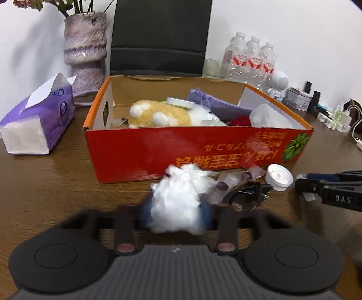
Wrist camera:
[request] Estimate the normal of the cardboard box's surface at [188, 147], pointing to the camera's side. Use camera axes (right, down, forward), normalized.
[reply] x=0.24, y=0.64, z=-0.73
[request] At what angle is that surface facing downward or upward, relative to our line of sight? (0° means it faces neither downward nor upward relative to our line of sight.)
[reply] 41° downward
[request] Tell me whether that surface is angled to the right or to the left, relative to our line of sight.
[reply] to the right
